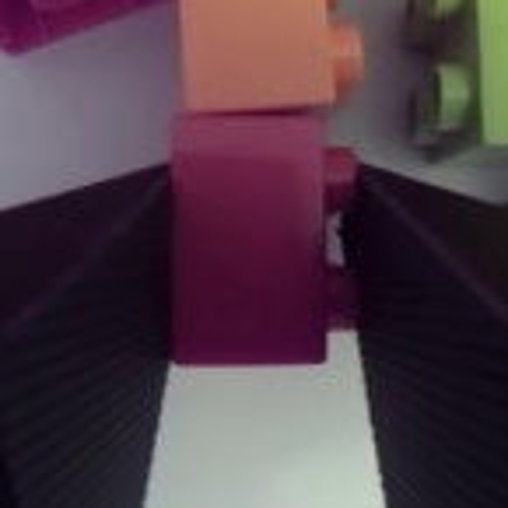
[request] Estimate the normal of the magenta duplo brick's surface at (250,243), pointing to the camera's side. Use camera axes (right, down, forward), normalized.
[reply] [-0.06, 0.23, -0.97]
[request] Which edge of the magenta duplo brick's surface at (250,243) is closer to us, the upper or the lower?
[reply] upper
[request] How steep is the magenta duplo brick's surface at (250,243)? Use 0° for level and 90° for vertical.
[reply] 13°
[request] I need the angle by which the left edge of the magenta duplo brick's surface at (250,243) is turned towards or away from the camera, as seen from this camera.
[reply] 4° away
